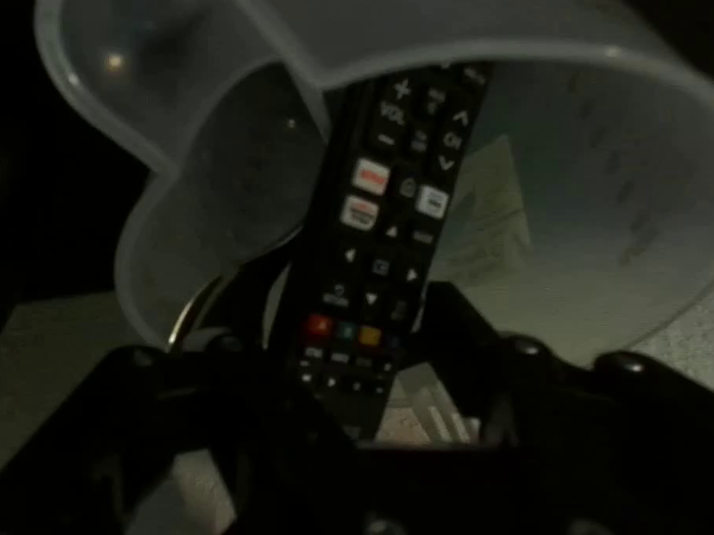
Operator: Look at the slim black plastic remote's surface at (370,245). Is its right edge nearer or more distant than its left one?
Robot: more distant
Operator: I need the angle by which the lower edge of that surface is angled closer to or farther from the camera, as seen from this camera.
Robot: farther from the camera by 9°
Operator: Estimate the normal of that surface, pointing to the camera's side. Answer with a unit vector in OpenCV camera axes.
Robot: x=0.51, y=0.17, z=-0.84
